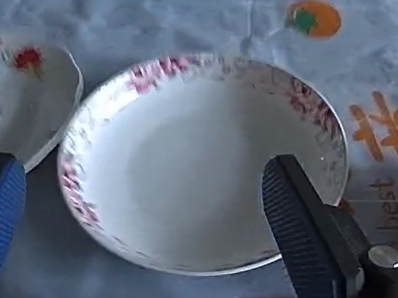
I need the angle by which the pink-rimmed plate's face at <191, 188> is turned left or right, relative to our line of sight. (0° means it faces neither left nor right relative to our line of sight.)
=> left by 2°
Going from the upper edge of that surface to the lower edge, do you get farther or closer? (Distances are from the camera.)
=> closer
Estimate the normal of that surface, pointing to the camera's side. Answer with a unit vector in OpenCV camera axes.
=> x=-0.01, y=-0.64, z=-0.77
